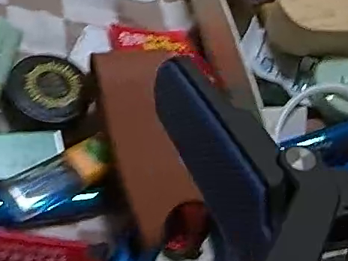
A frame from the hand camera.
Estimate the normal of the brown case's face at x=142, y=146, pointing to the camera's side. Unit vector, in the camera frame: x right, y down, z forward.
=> (0.33, -0.33, -0.88)
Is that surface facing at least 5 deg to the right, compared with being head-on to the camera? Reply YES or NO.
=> YES
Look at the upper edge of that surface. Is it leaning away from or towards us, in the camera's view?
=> Away
